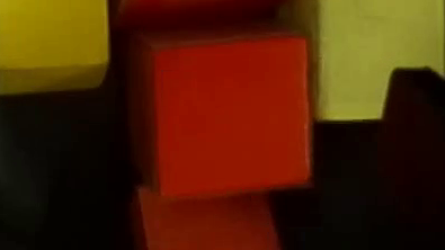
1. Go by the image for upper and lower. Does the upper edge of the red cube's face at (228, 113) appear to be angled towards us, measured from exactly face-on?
yep
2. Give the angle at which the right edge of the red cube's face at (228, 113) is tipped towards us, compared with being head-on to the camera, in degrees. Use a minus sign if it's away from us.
-16
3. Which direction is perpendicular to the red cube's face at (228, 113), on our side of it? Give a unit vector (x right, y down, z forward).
[0.26, 0.29, -0.92]
